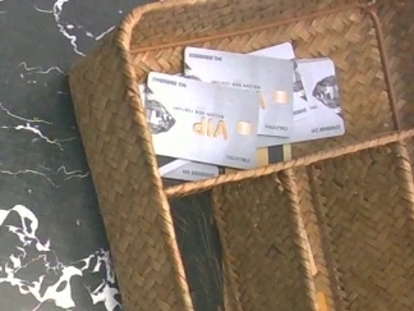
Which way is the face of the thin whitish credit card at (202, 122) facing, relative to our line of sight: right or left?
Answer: Right.
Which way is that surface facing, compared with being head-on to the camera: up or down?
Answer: Up.
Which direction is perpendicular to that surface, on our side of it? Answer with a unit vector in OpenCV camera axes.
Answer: [0.64, -0.23, -0.73]
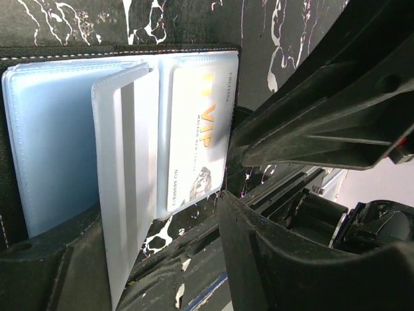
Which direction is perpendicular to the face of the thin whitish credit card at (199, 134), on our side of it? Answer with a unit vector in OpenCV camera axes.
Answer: [0.76, 0.31, -0.57]
